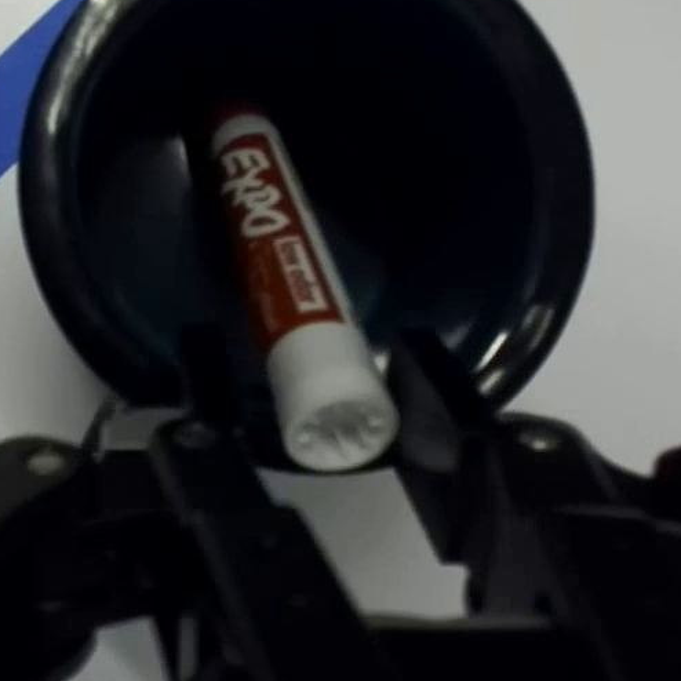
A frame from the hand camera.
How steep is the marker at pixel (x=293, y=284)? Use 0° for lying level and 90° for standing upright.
46°
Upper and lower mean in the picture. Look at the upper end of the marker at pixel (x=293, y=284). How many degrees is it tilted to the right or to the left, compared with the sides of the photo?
19° left
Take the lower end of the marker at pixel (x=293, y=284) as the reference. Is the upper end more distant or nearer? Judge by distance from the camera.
More distant
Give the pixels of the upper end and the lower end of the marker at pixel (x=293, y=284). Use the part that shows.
(x=232, y=104) and (x=355, y=467)
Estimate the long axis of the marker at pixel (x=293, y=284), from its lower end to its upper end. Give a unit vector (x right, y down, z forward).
(-0.24, -0.68, 0.69)
